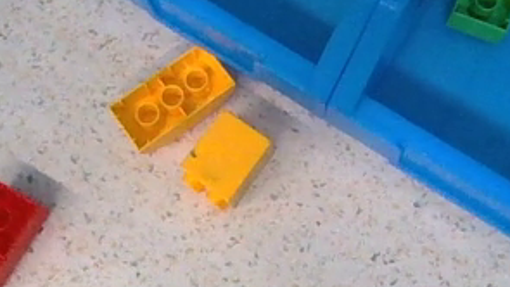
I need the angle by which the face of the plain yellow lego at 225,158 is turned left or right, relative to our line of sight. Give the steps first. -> Normal (right, down, forward): [-0.07, -0.22, -0.97]
Result: 7 degrees left
